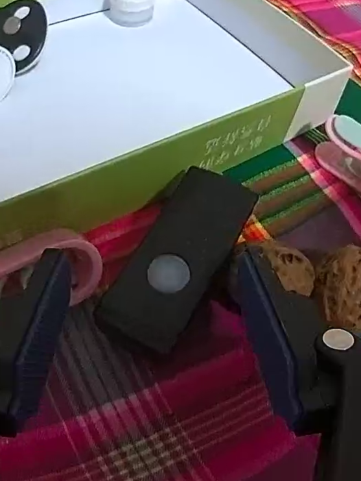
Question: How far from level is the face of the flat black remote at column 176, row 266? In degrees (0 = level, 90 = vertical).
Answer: 6 degrees

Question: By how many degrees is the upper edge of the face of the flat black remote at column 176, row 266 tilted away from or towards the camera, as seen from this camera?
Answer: 21 degrees away

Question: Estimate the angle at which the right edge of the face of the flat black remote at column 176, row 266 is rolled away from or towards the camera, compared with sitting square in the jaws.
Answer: 3 degrees away

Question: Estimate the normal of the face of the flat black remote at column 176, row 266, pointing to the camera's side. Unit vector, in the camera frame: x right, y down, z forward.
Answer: [0.11, -0.41, -0.90]

